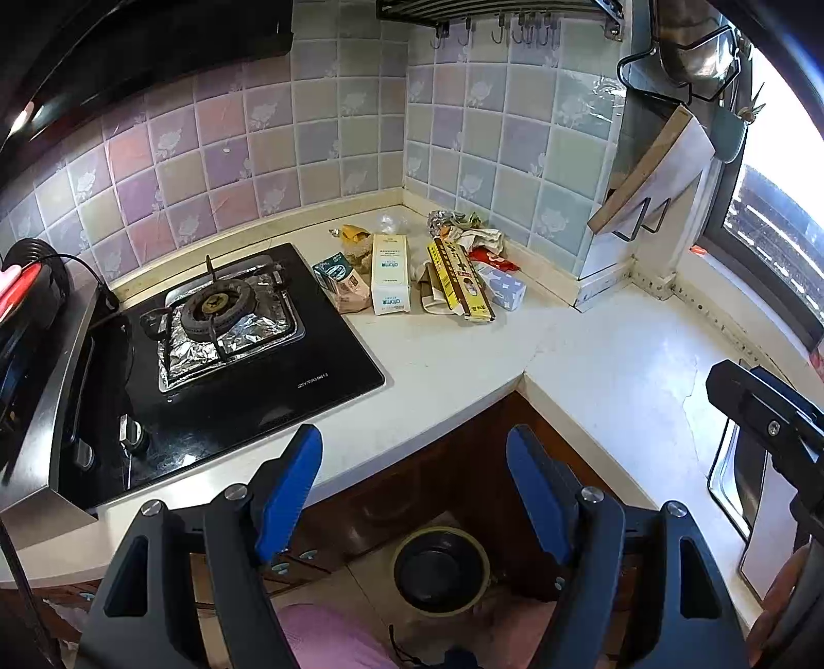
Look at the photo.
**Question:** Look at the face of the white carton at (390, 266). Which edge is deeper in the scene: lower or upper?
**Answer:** Upper

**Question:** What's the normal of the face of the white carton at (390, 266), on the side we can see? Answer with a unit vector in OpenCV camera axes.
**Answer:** x=0.03, y=-0.53, z=-0.85

